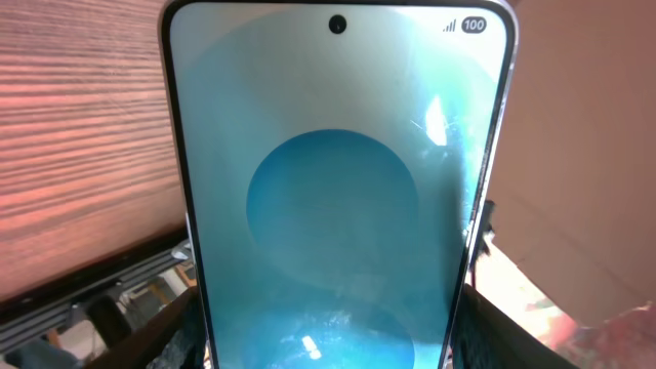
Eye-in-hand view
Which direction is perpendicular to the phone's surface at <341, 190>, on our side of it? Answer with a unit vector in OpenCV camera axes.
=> [0.00, 0.35, -0.94]
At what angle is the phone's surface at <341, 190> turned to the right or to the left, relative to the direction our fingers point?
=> 0 degrees
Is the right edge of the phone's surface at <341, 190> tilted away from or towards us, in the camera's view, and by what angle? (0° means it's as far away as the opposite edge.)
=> 3 degrees away from us
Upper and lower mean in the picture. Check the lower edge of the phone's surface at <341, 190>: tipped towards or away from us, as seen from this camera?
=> away from us
